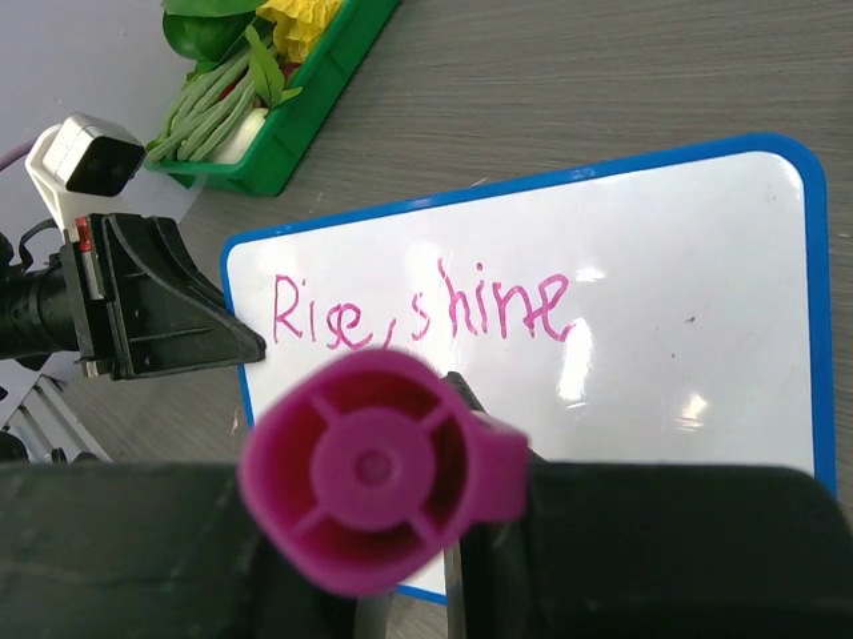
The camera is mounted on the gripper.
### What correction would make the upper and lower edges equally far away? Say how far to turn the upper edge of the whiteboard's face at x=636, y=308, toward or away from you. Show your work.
Normal (right, down, forward): x=-0.47, y=0.14, z=-0.87
Result: Turn it 7° away from me

